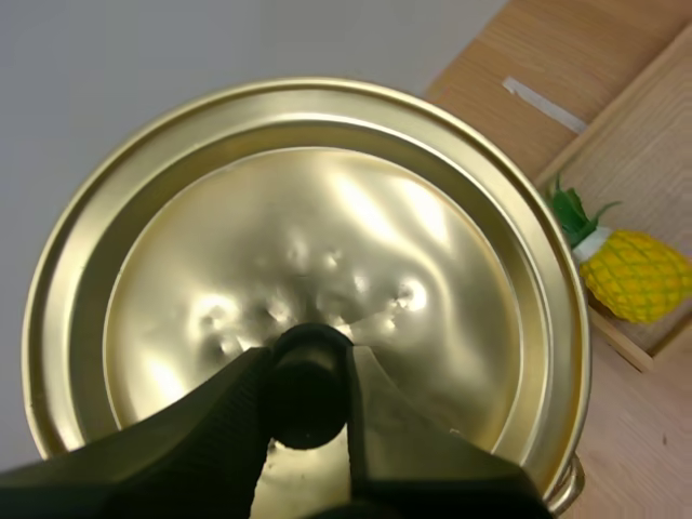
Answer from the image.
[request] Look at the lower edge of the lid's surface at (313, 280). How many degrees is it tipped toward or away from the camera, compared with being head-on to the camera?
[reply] away from the camera by 7°
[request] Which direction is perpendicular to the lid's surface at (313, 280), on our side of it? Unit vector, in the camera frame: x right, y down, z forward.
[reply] [-0.01, 0.07, -1.00]
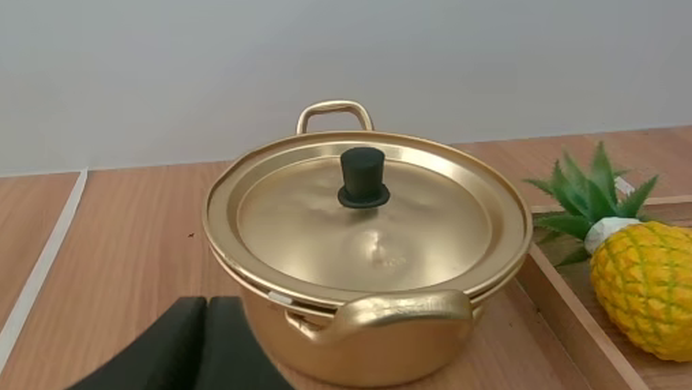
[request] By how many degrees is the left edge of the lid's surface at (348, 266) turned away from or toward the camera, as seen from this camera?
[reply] toward the camera by 3°
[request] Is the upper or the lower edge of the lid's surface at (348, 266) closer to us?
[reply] the lower edge
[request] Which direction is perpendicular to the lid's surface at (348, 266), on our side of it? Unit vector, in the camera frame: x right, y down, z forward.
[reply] [0.02, -0.85, -0.53]
